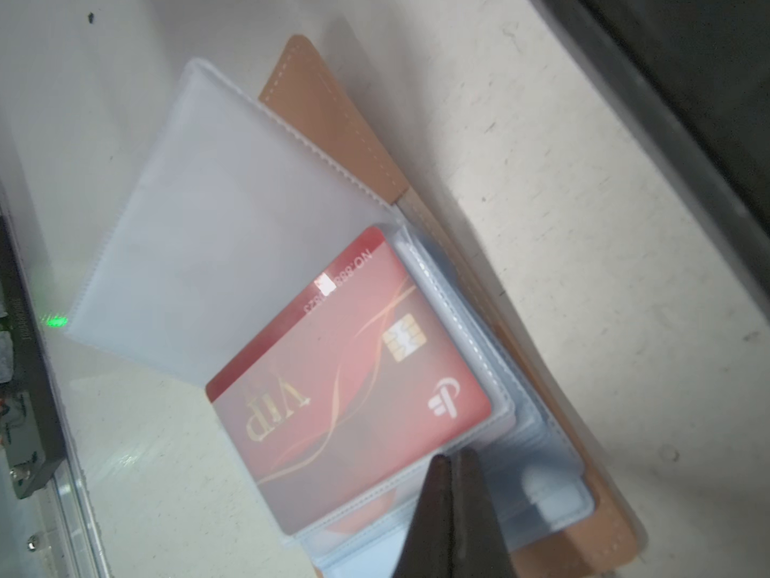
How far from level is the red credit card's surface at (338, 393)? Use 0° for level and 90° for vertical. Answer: 6 degrees
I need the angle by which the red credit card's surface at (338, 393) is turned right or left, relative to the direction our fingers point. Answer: Left by 23 degrees
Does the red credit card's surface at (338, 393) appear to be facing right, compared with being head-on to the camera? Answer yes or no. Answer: No
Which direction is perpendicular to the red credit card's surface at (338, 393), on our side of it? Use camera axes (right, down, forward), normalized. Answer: (-0.47, 0.11, -0.87)
